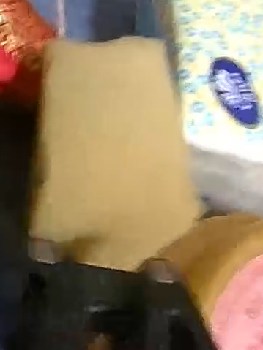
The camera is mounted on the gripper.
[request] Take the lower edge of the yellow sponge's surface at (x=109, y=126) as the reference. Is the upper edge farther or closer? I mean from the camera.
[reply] farther
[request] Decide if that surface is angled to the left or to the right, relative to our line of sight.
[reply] right
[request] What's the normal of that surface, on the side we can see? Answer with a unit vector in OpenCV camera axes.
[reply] [0.28, -0.51, -0.82]
